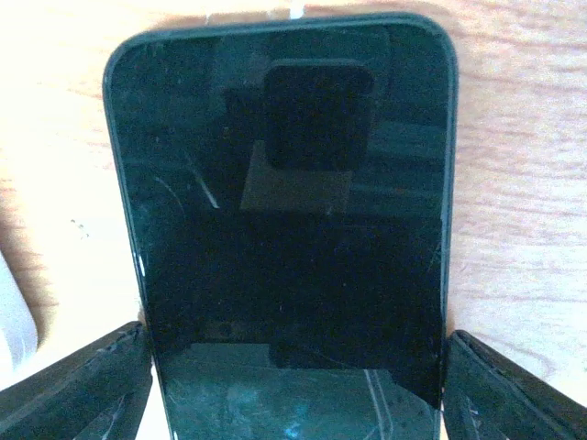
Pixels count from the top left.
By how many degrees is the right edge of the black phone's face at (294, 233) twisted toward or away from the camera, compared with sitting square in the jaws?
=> 0 degrees
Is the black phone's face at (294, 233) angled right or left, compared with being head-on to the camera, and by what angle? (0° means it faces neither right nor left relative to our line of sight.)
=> 1 degree left
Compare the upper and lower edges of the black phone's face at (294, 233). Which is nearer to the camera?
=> upper
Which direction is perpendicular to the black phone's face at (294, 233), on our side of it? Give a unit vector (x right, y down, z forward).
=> [-0.02, 0.28, -0.96]
